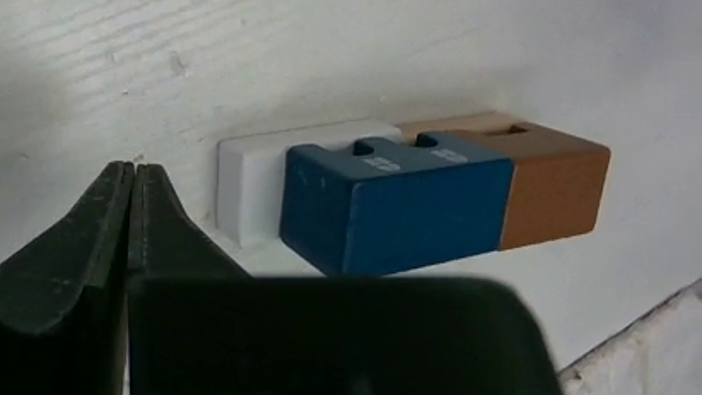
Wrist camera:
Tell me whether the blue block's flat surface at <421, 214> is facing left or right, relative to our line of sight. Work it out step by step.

Normal (right, down, forward): [0.60, 0.30, -0.74]
Result: right

